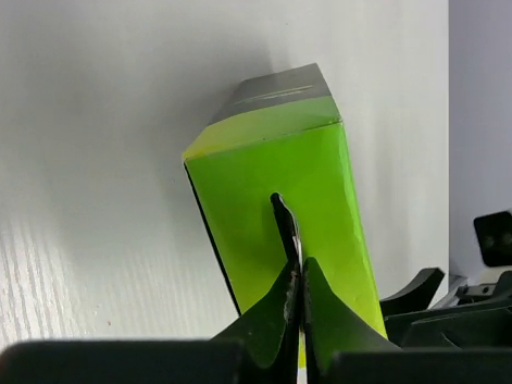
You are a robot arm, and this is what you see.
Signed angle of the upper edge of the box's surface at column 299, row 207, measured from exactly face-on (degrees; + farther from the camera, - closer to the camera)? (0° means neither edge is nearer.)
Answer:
-22
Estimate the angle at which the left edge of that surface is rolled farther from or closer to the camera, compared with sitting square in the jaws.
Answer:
closer to the camera by 5°
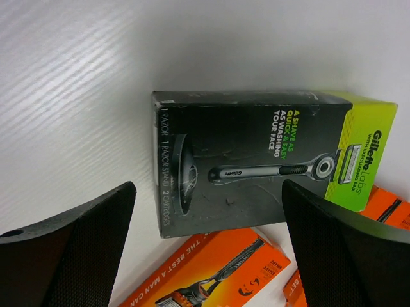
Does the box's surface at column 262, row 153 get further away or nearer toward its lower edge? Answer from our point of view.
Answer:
further away
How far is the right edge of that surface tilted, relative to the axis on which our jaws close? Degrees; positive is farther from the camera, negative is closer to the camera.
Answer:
15
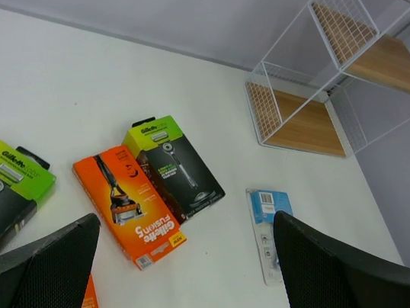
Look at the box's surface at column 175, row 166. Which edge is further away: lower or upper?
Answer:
the upper edge
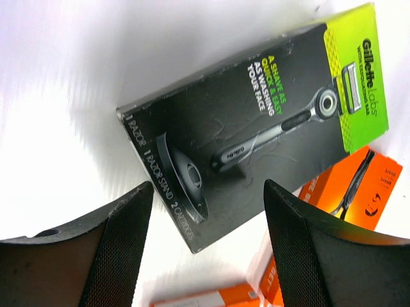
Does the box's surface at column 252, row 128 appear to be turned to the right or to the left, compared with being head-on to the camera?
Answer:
to the right
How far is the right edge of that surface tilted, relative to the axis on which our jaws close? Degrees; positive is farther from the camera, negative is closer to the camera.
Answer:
21
